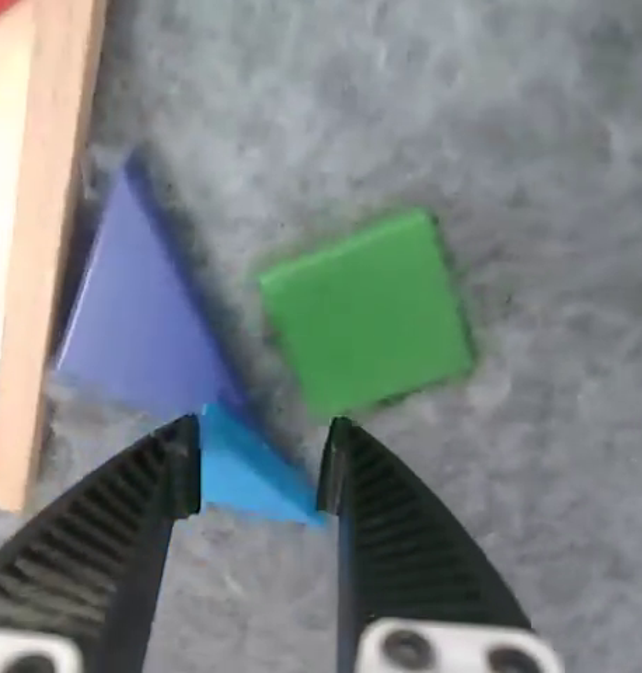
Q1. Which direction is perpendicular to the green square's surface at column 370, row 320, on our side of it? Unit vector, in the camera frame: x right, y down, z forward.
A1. (0.11, 0.41, -0.91)

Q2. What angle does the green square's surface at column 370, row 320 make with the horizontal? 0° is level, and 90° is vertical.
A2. 1 degree

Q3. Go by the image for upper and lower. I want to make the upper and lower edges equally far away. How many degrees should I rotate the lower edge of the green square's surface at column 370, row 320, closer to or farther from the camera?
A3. Turn it closer to the camera by 23 degrees

